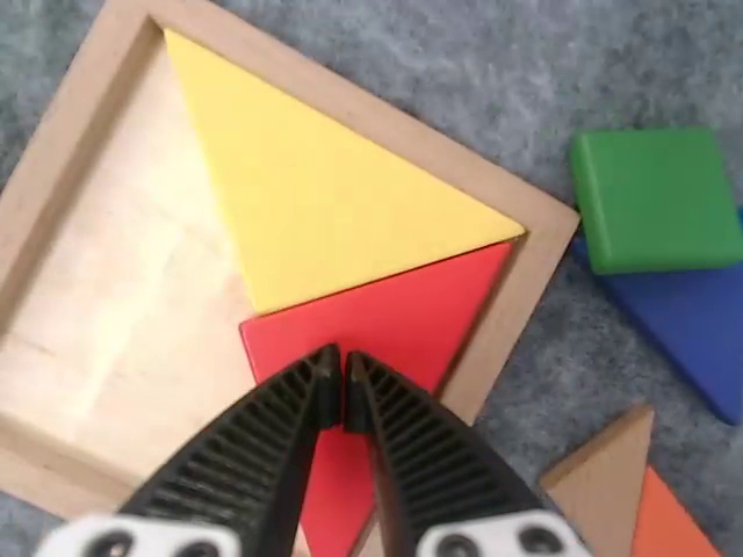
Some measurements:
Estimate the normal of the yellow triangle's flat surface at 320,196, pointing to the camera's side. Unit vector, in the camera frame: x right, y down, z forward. (0.05, 0.05, -1.00)
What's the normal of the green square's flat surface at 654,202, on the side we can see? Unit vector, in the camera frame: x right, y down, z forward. (0.04, -0.24, -0.97)
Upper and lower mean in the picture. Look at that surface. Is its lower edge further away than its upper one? No
